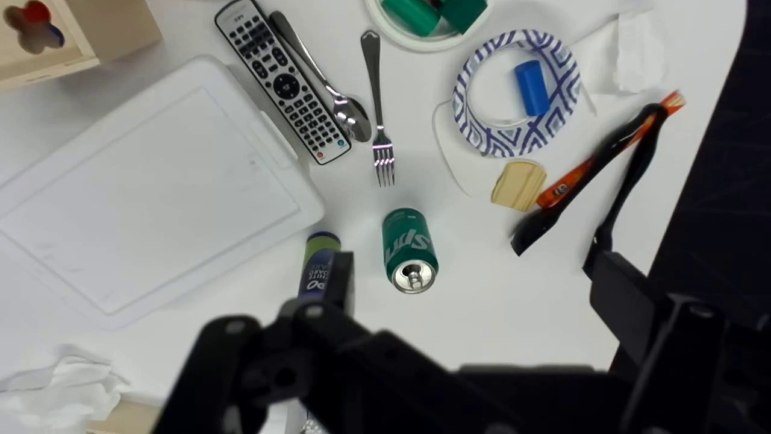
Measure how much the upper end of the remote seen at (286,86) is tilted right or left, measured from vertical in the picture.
Left by 36 degrees.

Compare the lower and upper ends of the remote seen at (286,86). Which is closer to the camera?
Upper.

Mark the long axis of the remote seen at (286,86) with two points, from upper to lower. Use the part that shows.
(227,4) and (337,158)

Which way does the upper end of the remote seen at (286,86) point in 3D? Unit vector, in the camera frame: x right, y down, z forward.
(-0.50, -0.72, -0.48)

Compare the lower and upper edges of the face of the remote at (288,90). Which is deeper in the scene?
Lower.

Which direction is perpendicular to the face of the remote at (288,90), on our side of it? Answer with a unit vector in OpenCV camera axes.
(0.07, 0.52, -0.85)

